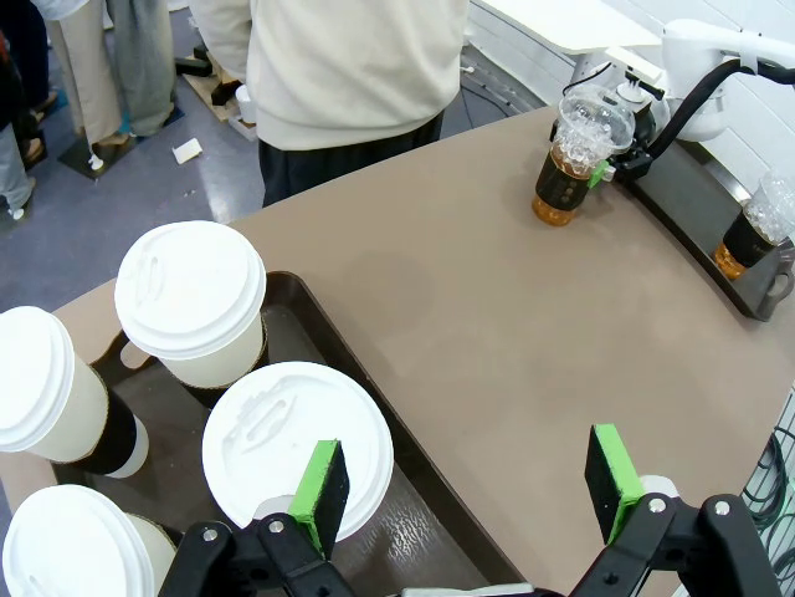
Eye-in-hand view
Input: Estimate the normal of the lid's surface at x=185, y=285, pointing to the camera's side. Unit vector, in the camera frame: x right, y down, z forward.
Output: [0.14, -0.42, -0.90]
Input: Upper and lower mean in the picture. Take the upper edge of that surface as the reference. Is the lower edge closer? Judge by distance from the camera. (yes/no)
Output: yes
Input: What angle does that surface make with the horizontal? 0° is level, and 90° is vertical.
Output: 7°
